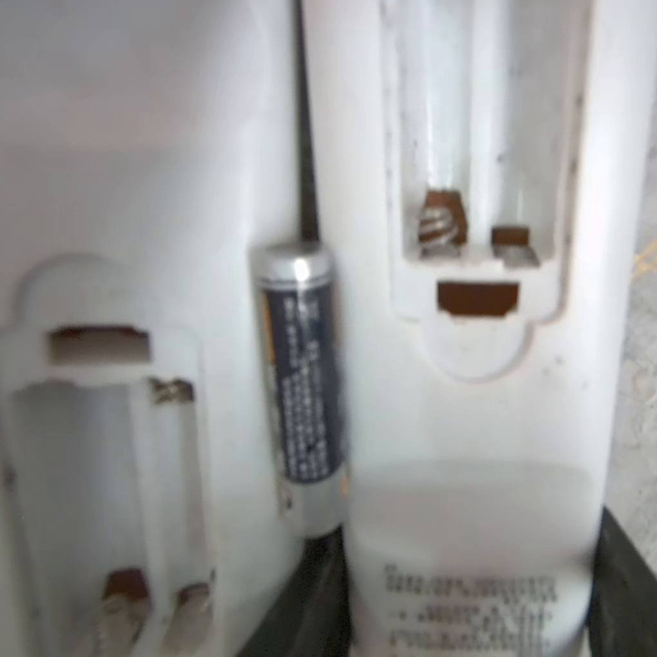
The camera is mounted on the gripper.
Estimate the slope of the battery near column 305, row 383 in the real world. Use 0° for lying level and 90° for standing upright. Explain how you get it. Ends: lower column 318, row 536; upper column 293, row 243
Axis, upper to lower (right, down, forward): [0.08, 0.93, 0.36]
Up: [-0.03, 0.34, -0.94]
Result: 1 degree.
